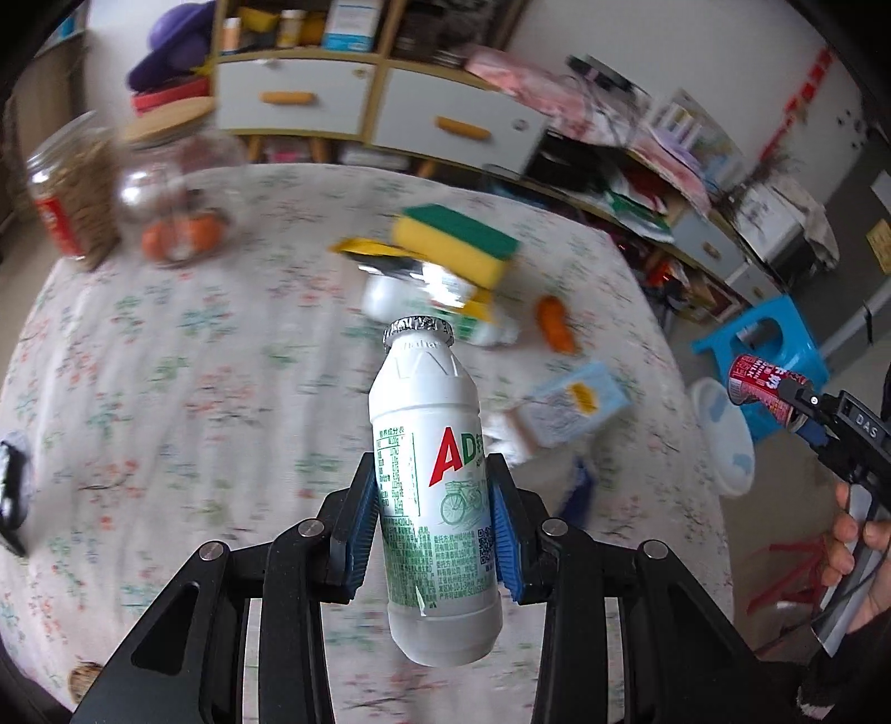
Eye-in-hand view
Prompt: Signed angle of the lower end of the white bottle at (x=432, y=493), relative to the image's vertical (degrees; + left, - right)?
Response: -5

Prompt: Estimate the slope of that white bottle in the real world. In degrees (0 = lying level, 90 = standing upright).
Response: 9°

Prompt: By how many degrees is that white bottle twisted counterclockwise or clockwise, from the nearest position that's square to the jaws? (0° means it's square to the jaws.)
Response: Counterclockwise by 6°

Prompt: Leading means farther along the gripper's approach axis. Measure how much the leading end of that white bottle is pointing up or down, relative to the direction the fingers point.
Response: Up by 56°

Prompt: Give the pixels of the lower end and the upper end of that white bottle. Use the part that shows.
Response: (x=447, y=666) and (x=419, y=316)

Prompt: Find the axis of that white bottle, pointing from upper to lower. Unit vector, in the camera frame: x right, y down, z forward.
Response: (0.09, 0.93, -0.36)

